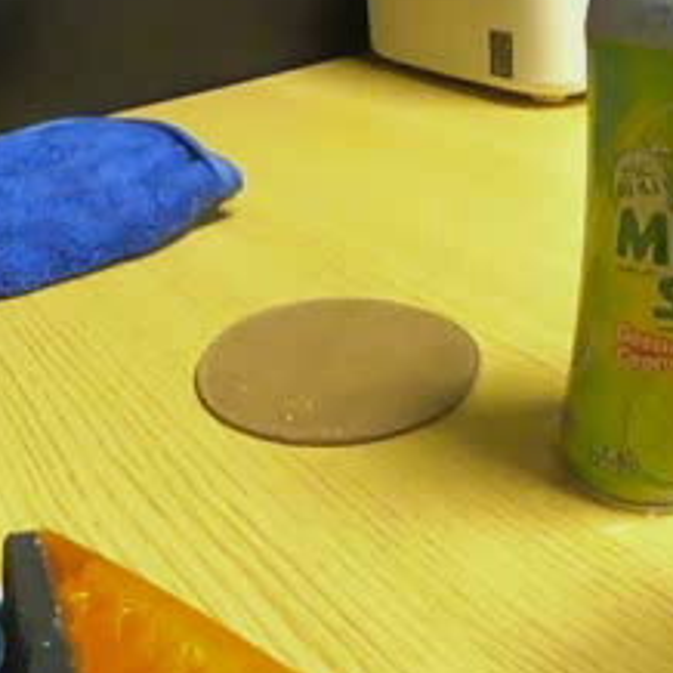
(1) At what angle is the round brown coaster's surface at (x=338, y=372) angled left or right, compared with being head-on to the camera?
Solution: left by 6°
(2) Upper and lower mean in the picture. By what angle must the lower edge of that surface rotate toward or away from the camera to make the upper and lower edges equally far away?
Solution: turn it away from the camera by 59°
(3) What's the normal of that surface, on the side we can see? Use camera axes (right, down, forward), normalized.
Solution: [-0.06, -0.87, -0.48]
